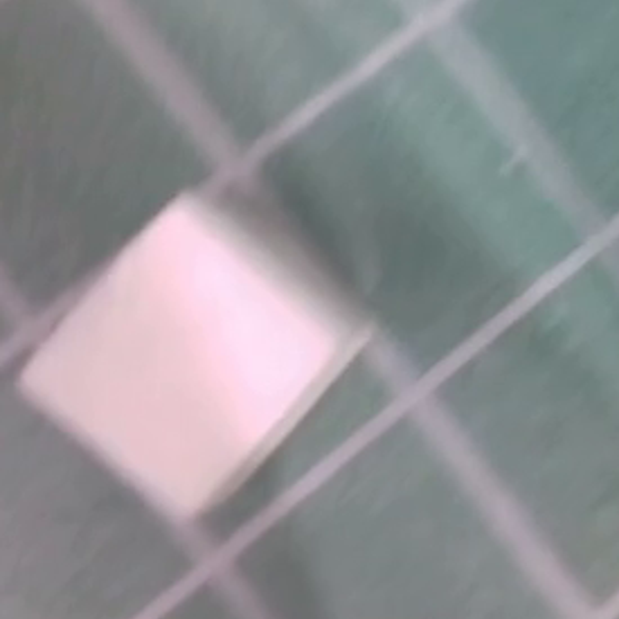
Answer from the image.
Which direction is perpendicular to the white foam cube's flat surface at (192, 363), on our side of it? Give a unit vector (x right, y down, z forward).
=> x=-0.12, y=0.11, z=-0.99
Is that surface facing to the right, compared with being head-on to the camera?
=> no
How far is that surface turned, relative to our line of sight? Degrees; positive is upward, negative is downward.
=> -9
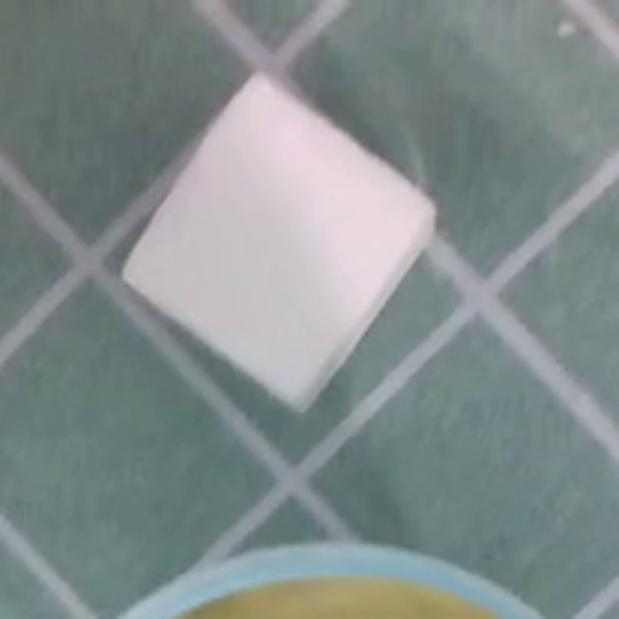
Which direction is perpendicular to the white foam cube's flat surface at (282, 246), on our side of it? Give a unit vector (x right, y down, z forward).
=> x=-0.04, y=-0.03, z=-1.00
